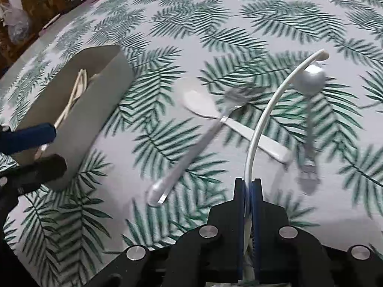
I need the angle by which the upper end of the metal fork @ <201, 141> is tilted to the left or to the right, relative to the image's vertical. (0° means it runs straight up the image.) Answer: to the right by 39 degrees
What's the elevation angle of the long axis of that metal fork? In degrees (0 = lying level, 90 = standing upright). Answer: 1 degree
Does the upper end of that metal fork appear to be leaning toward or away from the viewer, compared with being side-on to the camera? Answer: away from the viewer
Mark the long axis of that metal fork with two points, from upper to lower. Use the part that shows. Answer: <254, 78> and <150, 206>
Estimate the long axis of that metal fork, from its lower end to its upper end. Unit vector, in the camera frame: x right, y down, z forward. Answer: (0.61, -0.73, 0.29)
